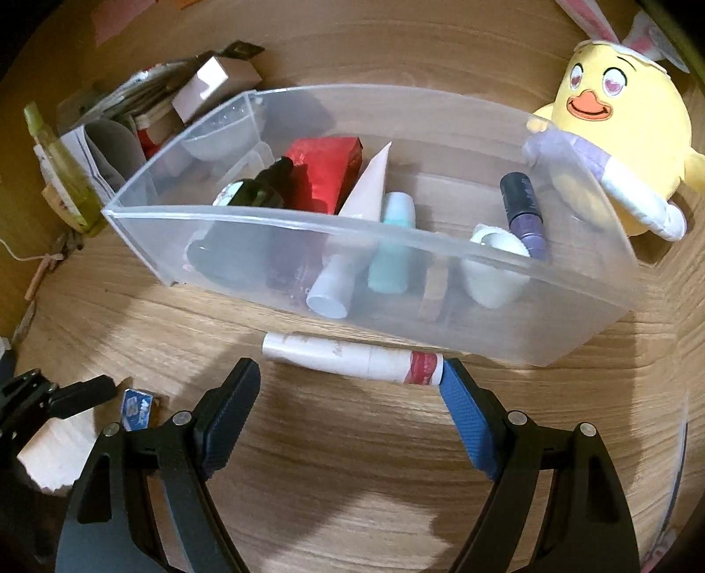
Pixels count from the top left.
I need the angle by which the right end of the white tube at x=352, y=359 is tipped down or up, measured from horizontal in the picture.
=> Down by 9°.
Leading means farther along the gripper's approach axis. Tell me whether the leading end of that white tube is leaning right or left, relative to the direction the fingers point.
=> Left.
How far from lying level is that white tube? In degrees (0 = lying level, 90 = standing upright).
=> 3°.
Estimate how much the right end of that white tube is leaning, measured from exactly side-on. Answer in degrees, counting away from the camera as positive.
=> -12
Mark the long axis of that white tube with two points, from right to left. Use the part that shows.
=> x=442, y=372 and x=263, y=342
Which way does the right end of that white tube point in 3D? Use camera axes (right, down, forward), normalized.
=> x=0.97, y=0.10, z=-0.22
